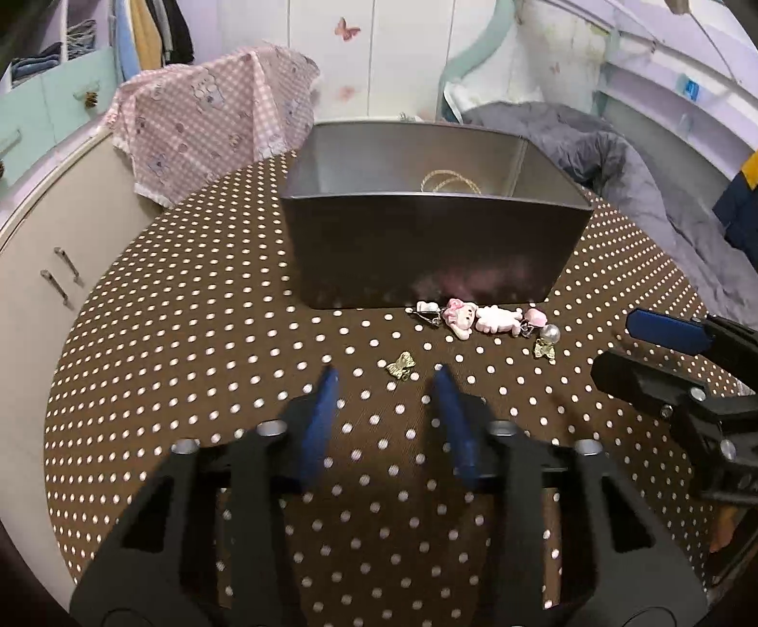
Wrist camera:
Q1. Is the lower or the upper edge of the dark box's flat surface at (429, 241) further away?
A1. lower

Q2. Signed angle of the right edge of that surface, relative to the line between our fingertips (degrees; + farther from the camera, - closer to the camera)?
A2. 3

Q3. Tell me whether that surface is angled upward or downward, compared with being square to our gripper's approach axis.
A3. down

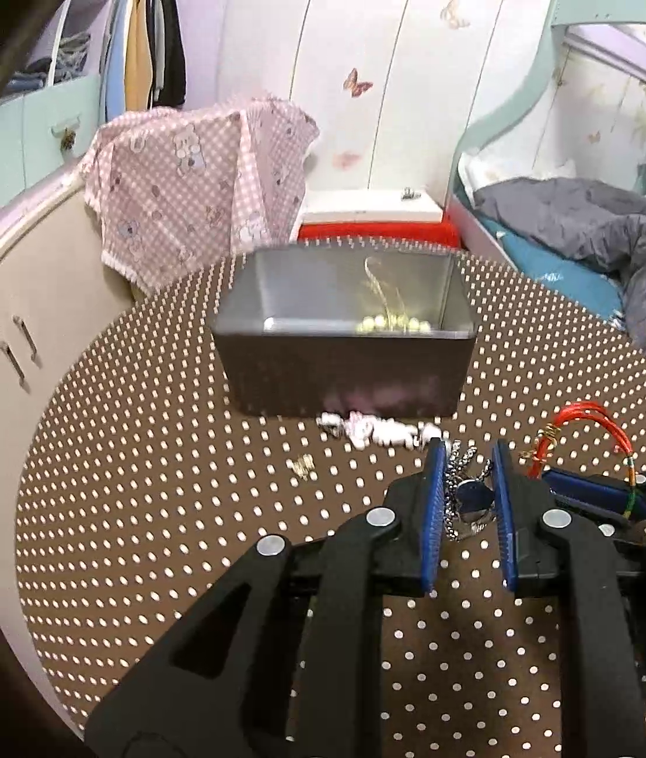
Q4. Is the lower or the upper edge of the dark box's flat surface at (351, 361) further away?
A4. lower

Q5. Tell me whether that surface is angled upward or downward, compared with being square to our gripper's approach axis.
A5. down

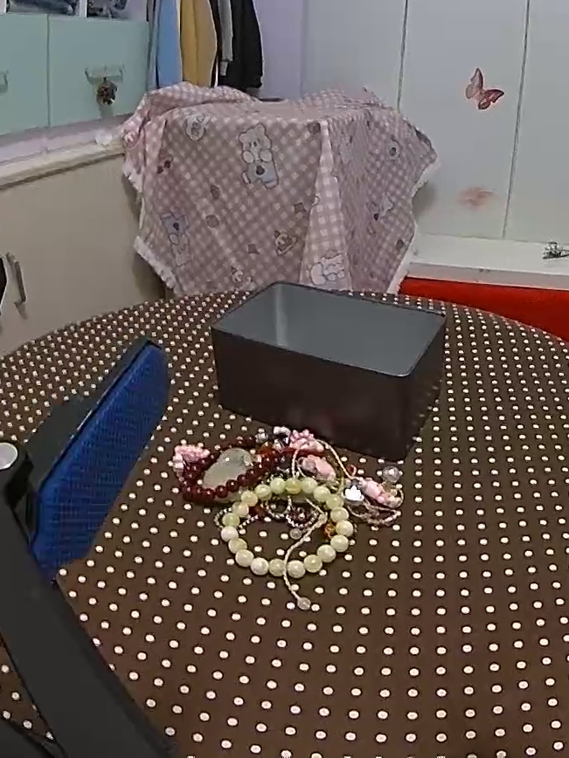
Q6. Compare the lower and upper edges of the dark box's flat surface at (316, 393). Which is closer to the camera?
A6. upper

